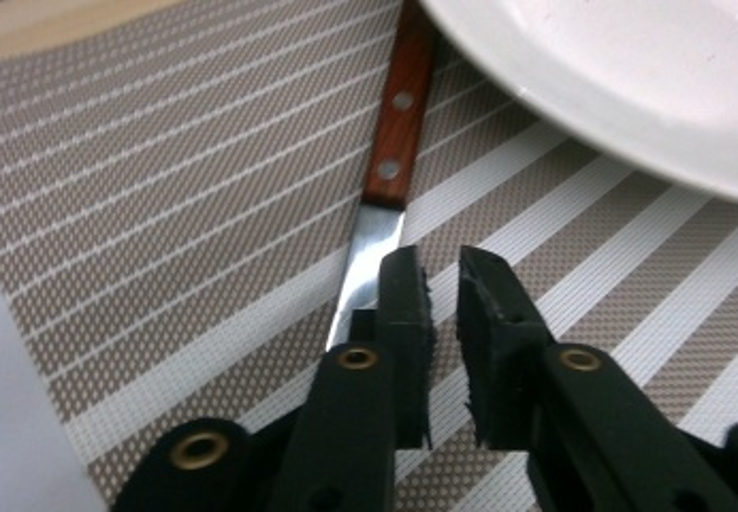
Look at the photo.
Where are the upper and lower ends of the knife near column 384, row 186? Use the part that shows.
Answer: column 428, row 4 and column 344, row 352
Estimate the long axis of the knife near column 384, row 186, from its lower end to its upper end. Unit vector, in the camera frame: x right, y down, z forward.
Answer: x=0.22, y=-0.91, z=0.35
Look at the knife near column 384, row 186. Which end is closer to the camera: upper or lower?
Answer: lower
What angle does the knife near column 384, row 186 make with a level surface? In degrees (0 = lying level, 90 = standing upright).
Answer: 6 degrees
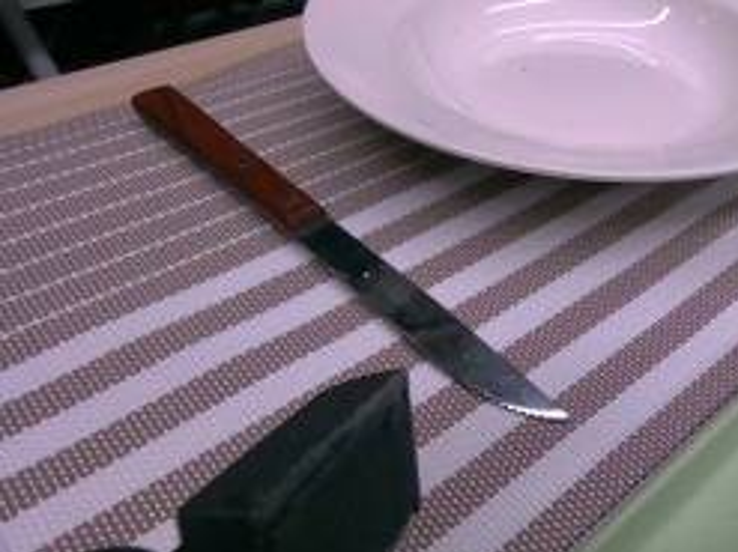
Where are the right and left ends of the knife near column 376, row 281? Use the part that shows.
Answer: column 556, row 430 and column 144, row 89
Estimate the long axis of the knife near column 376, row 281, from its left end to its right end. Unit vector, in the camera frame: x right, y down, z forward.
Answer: x=0.59, y=0.52, z=-0.62
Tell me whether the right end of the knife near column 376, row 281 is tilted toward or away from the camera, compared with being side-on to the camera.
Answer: toward
